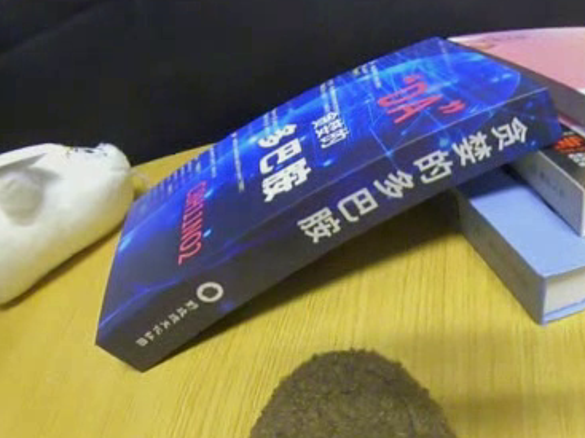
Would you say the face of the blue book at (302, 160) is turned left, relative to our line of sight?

Yes

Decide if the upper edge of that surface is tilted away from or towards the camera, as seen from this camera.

Away from the camera

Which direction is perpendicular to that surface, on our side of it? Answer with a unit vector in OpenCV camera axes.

(-0.55, -0.67, -0.50)

